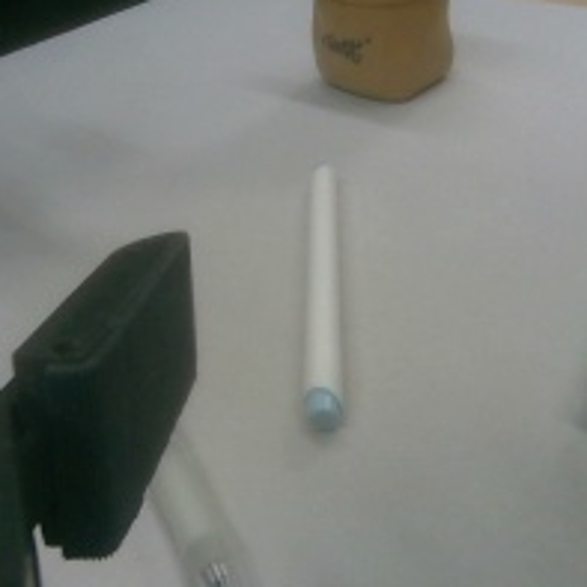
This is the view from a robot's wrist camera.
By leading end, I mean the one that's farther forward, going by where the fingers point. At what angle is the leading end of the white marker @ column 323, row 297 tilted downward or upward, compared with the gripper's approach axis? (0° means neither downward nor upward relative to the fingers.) 19° upward
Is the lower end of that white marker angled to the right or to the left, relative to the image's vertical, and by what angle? 0°
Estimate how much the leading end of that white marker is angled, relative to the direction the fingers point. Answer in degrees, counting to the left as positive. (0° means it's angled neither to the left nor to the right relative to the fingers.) 1
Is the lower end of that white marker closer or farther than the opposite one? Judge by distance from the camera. closer
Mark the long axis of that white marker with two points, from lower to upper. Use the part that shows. column 323, row 430 and column 323, row 168
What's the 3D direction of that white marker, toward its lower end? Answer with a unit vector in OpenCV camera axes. x=-0.04, y=0.67, z=-0.75
